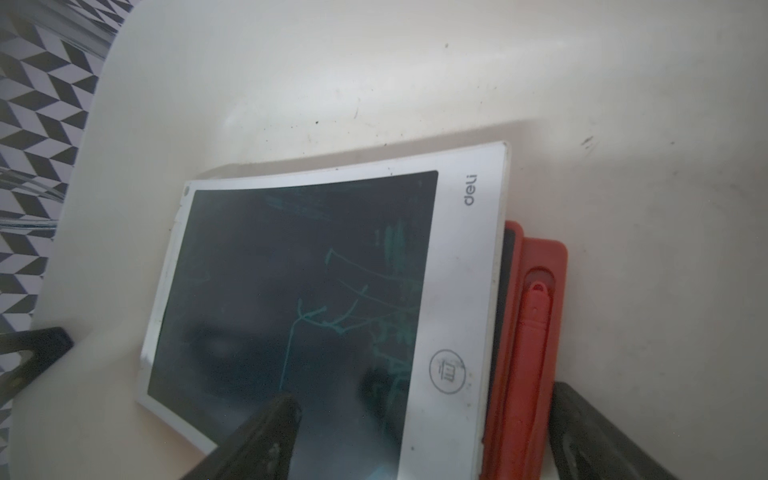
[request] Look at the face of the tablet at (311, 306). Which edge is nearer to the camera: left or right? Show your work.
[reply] Normal (right, down, forward): [-0.52, -0.19, -0.83]
Result: the right edge
